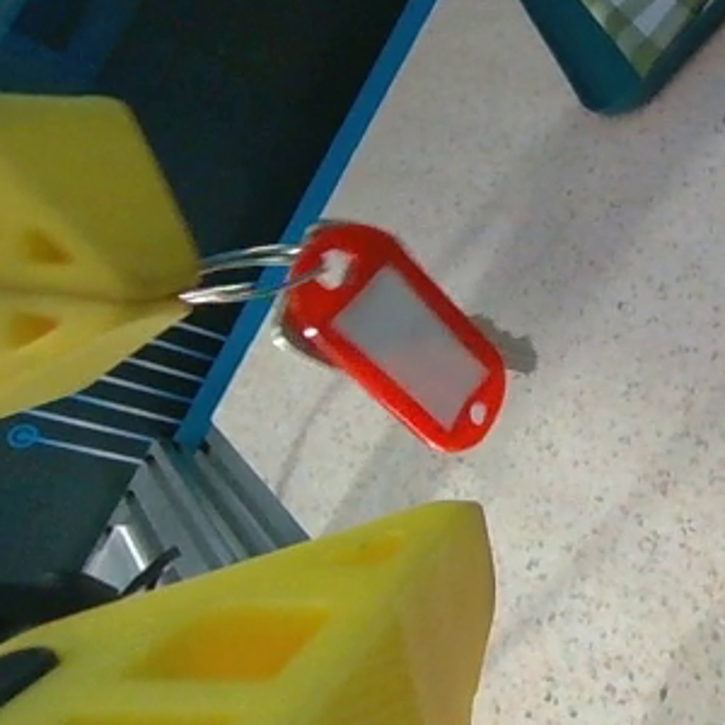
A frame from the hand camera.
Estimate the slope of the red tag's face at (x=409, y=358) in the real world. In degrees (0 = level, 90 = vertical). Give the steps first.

Normal (right, down, forward): [0.30, 0.29, -0.91]
Up: [-0.83, -0.33, -0.46]
Result: 86 degrees.

